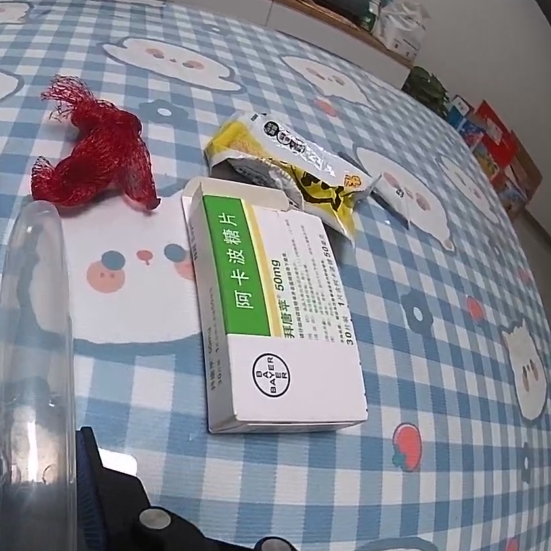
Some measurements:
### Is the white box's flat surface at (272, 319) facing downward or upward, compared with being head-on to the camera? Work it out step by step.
Normal (right, down, forward): (0.46, -0.53, -0.71)
Result: Up

